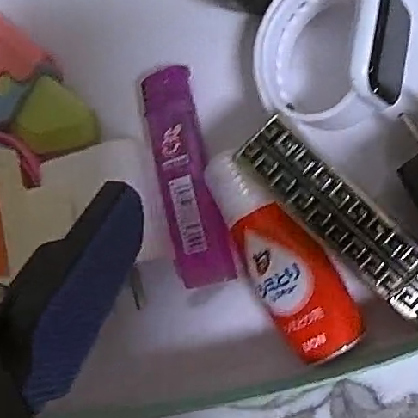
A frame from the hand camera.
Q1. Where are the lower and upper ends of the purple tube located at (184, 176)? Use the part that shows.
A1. (211, 285) and (162, 67)

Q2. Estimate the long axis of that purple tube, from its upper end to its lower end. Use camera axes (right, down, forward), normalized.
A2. x=0.22, y=0.96, z=-0.15

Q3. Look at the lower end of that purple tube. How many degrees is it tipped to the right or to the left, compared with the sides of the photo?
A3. to the right by 13°

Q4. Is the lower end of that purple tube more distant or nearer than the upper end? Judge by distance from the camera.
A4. nearer

